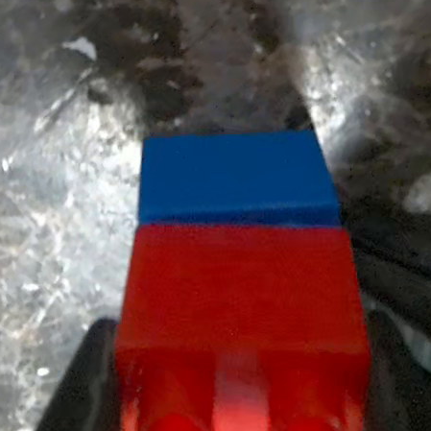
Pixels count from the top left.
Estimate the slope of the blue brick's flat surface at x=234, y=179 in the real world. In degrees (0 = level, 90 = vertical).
83°
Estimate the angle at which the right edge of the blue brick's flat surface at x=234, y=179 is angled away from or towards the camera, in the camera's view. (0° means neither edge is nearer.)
towards the camera by 2°
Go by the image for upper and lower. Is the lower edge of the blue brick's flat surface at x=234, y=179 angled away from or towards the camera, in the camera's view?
towards the camera
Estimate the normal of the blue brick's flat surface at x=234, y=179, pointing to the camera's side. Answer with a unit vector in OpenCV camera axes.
(-0.04, -0.67, -0.74)
